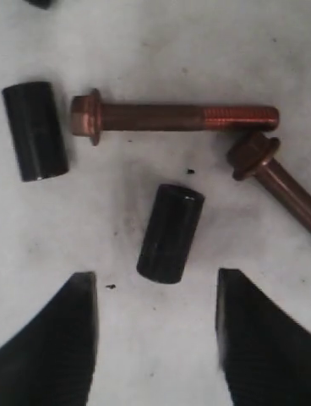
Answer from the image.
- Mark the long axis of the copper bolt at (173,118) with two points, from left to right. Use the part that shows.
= (71,118) and (279,118)
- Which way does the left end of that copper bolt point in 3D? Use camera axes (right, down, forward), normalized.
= (-1.00, -0.01, -0.02)
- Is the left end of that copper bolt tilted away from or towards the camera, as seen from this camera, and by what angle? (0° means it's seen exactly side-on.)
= 3° towards
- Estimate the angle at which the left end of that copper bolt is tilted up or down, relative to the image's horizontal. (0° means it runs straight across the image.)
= 0°
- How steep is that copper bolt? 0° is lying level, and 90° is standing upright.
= 2°
